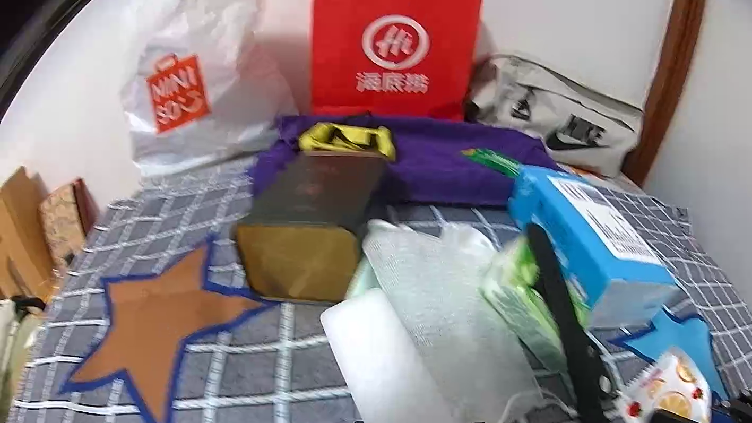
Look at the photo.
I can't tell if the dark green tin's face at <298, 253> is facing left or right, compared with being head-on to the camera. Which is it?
Left
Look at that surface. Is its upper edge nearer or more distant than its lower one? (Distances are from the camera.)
Nearer
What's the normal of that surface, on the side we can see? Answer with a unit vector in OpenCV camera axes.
[-0.15, 0.51, -0.85]
